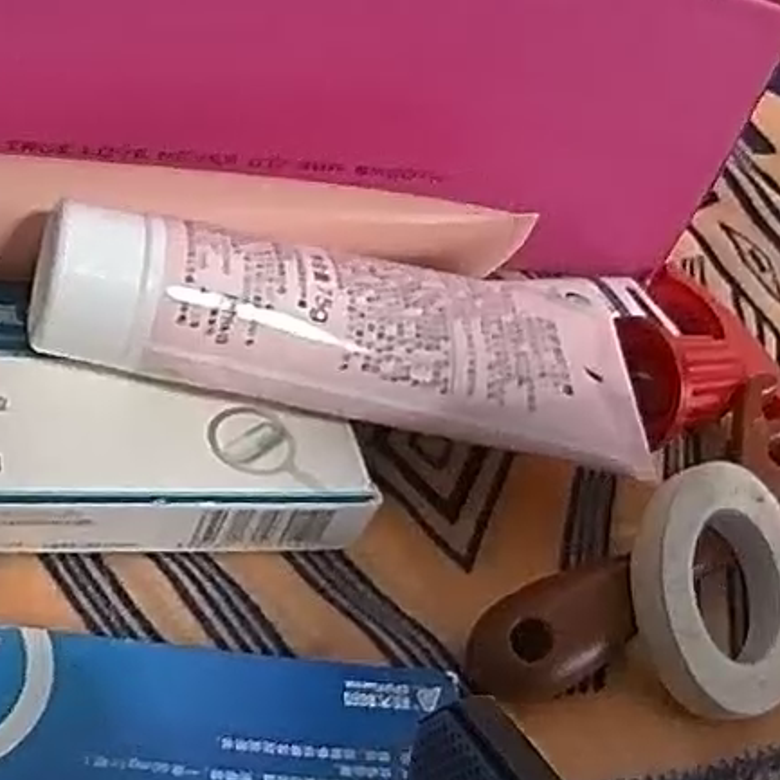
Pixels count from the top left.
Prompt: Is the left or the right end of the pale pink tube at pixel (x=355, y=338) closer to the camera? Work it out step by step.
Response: Ends: right (x=671, y=401); left (x=35, y=283)
Axis, left to right (right, down, forward): (0.87, 0.15, 0.47)
Result: left

